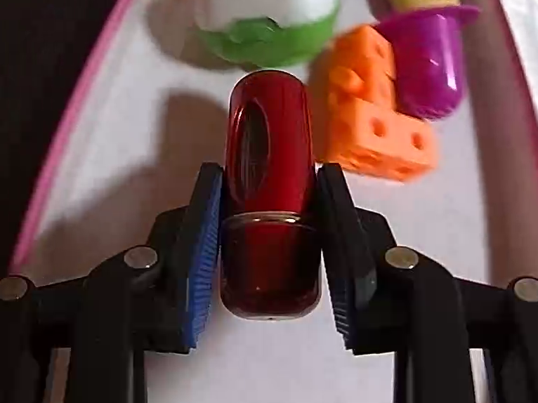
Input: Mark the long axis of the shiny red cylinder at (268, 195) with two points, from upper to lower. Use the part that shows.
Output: (267, 70) and (270, 319)
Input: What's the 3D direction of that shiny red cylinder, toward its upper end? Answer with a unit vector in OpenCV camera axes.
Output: (-0.01, -0.95, 0.31)
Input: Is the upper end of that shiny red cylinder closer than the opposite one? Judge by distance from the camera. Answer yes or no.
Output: No.
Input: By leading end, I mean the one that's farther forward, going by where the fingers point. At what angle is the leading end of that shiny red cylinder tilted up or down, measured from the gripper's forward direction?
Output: Up by 38 degrees.
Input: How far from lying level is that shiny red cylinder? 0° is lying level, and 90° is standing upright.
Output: 1 degree.
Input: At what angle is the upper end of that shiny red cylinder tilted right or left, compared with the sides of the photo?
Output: Left by 1 degree.
